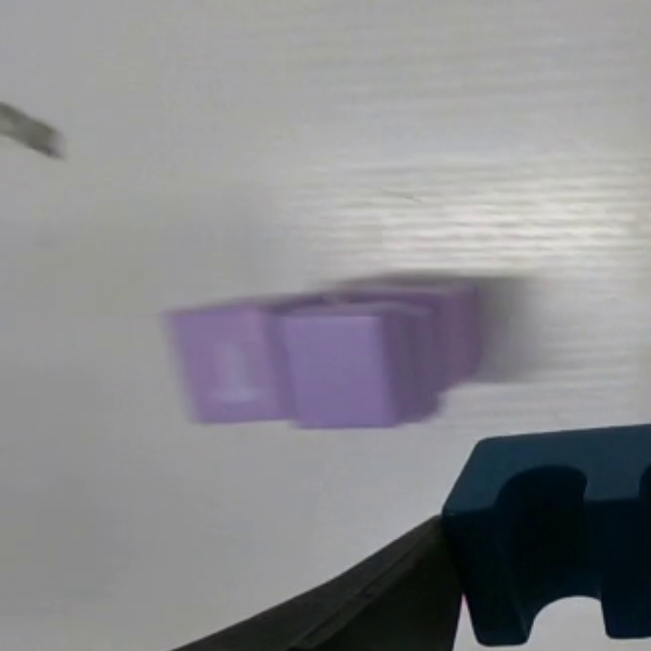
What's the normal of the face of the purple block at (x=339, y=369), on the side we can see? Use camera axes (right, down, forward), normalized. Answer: x=-0.53, y=0.16, z=-0.83
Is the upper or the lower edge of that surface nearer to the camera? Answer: Upper.
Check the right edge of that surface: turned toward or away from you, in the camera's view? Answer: Toward.
